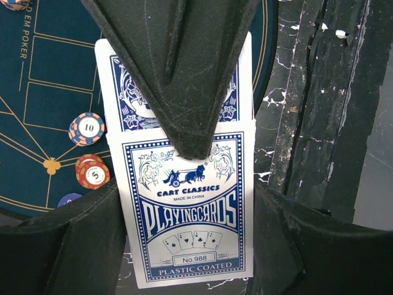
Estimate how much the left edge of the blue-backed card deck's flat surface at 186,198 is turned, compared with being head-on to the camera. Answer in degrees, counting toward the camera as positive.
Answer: 2
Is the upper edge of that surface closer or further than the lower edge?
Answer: Closer
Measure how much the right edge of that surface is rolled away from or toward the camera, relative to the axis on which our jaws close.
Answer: Away by 3°
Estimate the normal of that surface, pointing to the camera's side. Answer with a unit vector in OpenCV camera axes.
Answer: [0.07, 0.29, -0.95]
